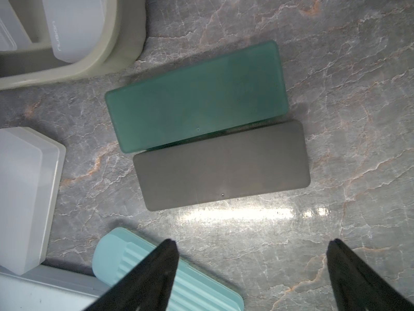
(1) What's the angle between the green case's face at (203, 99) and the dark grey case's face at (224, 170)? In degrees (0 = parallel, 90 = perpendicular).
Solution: 0 degrees
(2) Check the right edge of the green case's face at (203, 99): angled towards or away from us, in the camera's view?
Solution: towards
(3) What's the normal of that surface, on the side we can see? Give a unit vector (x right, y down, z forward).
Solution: x=-0.33, y=0.19, z=-0.93
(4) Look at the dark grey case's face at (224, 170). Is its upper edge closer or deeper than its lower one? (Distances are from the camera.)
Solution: closer
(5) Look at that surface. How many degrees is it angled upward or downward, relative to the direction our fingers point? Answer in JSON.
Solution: {"direction": "up", "degrees": 16}
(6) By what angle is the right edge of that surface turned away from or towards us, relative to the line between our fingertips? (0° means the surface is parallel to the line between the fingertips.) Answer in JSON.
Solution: {"direction": "towards", "degrees": 6}
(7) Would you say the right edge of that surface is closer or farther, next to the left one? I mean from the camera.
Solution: closer
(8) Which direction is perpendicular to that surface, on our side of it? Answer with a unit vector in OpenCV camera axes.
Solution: x=-0.33, y=0.19, z=-0.92
